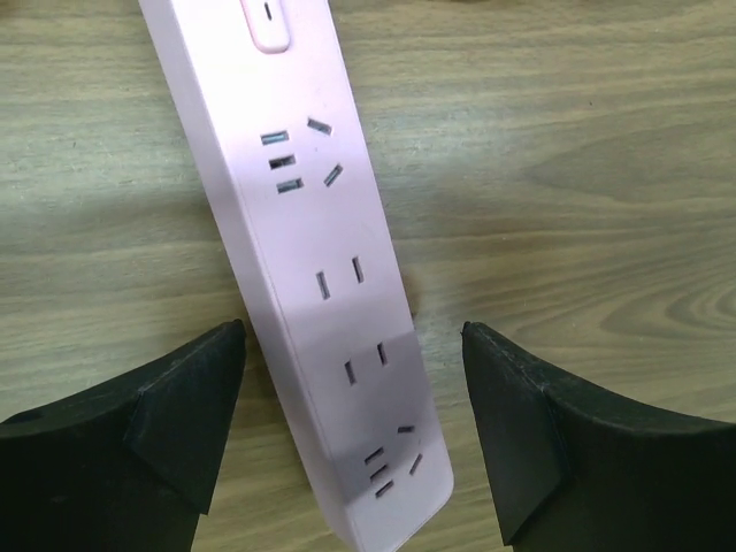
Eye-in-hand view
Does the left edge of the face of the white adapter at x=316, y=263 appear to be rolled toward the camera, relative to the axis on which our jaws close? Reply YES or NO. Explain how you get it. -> Normal (right, down, forward): [0.54, 0.04, -0.84]
Line between the fingertips: [1.00, -0.01, -0.01]
Result: YES
